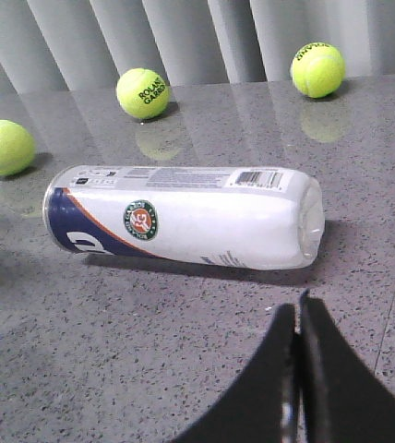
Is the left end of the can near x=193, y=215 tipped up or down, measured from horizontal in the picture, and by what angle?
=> Up by 4°.
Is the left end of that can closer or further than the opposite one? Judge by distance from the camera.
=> Further.
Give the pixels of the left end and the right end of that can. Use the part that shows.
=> x=43, y=205 and x=324, y=223
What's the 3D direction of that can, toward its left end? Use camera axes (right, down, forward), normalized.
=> (-0.83, -0.06, 0.56)
